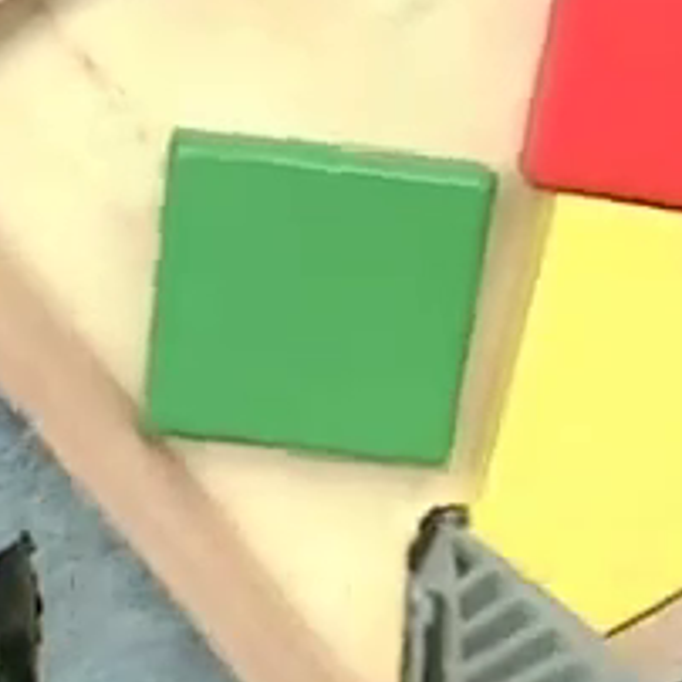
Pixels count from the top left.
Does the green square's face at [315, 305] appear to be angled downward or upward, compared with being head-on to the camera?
Downward.
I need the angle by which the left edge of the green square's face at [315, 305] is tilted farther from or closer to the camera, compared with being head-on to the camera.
2 deg closer to the camera.
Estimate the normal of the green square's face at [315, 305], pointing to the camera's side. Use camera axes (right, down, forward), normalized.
x=0.05, y=0.33, z=-0.94
